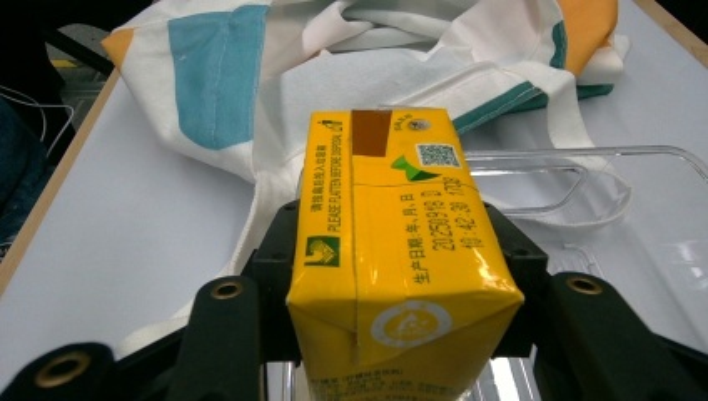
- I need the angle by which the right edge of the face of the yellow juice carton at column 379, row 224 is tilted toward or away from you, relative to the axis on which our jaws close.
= 0°
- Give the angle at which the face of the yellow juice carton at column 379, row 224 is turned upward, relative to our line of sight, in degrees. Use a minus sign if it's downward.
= 45
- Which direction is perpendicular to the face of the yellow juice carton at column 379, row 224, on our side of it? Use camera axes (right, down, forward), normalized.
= (0.01, -0.75, -0.66)
